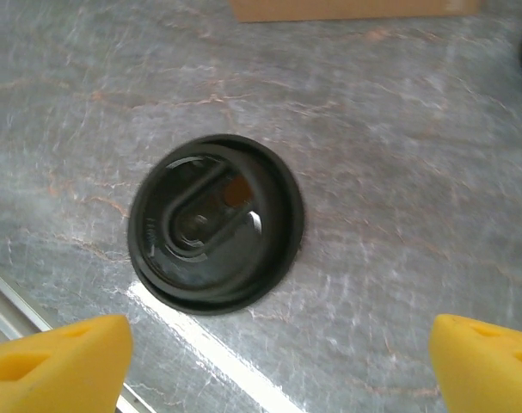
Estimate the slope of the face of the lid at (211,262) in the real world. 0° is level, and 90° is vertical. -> 5 degrees
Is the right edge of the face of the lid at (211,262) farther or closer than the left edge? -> Closer
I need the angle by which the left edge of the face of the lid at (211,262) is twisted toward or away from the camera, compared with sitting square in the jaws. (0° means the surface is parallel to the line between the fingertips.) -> Away from the camera by 13 degrees
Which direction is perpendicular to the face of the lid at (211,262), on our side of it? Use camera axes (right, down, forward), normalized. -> (-0.28, -0.11, -0.95)
